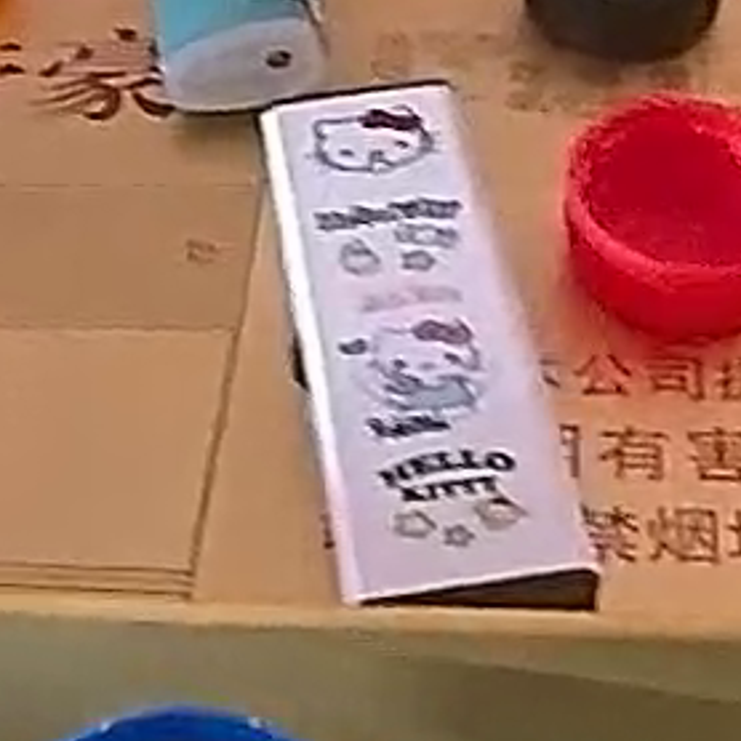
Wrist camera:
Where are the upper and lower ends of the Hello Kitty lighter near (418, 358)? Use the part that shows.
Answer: (356, 85) and (475, 633)
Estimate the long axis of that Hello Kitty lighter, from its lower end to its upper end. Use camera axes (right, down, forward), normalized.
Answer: (-0.14, -0.74, 0.66)
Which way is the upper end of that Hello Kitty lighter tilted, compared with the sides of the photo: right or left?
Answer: left
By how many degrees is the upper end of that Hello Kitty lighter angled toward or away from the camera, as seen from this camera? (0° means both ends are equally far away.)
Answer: away by 43 deg
